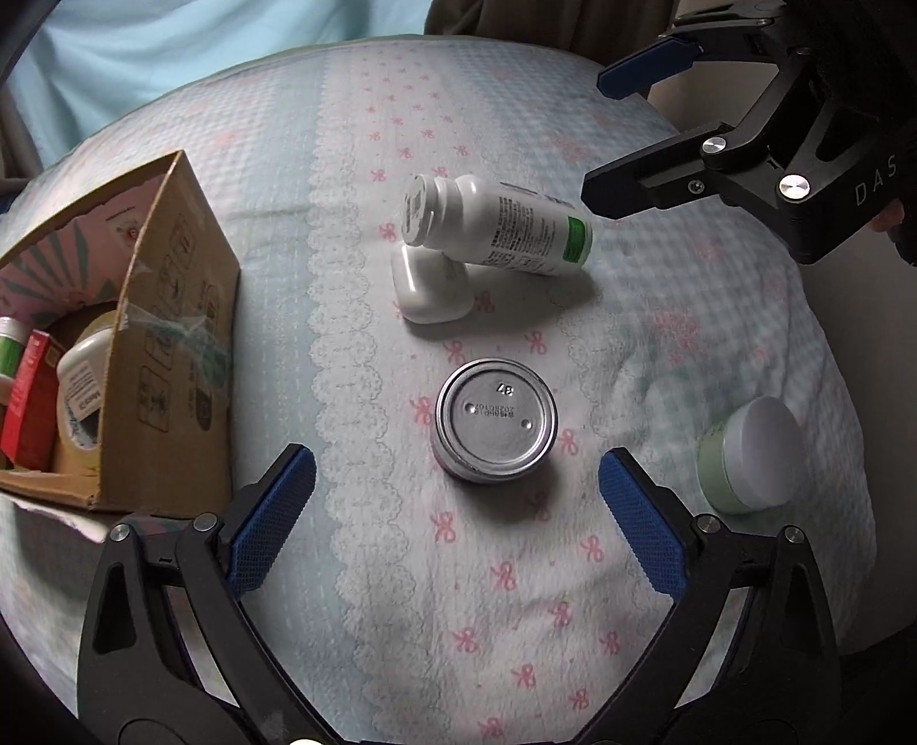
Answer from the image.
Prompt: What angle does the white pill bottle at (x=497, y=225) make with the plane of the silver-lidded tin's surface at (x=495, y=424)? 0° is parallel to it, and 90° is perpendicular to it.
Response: 15 degrees

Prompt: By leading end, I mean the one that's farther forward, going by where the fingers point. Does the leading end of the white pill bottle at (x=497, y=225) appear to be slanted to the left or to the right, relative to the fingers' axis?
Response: right

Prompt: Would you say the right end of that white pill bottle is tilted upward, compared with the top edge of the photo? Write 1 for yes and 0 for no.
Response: 0

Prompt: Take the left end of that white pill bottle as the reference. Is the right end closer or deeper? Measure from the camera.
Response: deeper

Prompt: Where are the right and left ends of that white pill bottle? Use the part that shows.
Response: (x=588, y=253) and (x=403, y=204)

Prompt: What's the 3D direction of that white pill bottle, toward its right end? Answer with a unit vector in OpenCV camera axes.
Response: [0.93, 0.07, 0.37]

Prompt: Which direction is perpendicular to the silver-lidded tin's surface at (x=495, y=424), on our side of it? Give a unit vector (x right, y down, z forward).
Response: [0.12, -0.33, -0.93]

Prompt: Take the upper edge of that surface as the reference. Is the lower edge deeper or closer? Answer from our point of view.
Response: closer

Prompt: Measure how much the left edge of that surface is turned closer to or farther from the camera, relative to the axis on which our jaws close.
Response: 6 degrees closer

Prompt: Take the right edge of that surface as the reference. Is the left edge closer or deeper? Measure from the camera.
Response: closer

